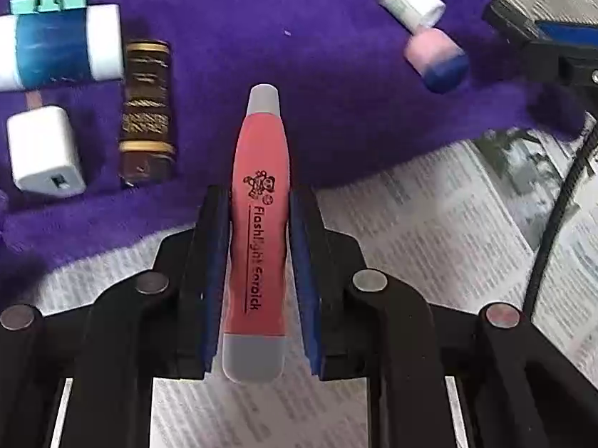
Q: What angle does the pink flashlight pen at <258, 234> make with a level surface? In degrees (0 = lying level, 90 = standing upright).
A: 10°
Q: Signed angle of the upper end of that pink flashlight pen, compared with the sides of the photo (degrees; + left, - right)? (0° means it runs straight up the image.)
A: -3
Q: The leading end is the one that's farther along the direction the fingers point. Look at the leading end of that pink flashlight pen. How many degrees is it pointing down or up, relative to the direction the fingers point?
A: Up by 49°
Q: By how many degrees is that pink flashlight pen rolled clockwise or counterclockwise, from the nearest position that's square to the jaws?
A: Clockwise by 3°
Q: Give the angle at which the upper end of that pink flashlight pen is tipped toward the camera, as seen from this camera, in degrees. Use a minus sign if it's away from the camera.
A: -8
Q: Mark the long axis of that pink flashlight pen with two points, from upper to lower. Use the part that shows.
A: <265, 84> and <251, 382>
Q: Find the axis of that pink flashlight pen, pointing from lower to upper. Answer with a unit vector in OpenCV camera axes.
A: (0.02, -0.99, 0.14)
